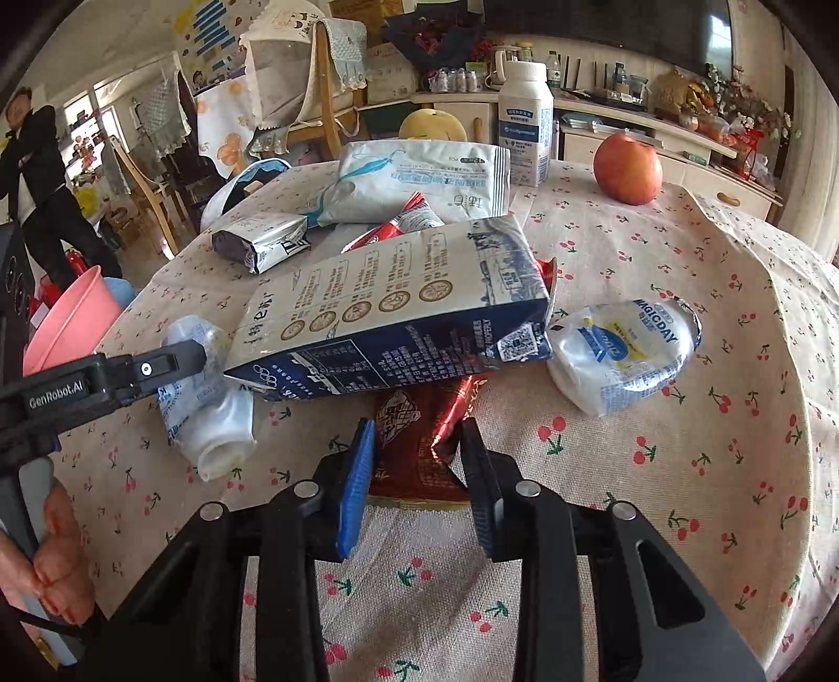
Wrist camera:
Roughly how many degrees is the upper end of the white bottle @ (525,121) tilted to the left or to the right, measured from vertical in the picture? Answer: left by 6°
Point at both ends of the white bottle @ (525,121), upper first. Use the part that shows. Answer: (516,59) and (530,185)
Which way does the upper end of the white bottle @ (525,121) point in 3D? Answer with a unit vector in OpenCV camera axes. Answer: x=-0.19, y=-0.72, z=-0.67
